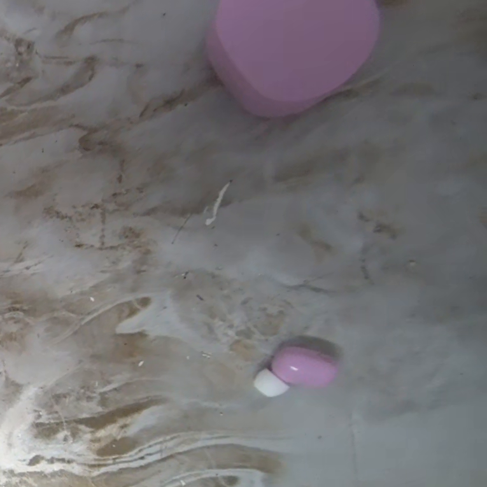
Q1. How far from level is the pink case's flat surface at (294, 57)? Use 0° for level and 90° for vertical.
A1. 1°

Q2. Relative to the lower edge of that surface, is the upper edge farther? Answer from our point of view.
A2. yes

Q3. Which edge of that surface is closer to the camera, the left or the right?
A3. left

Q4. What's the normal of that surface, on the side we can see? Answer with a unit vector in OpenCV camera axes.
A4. [0.24, -0.09, -0.97]

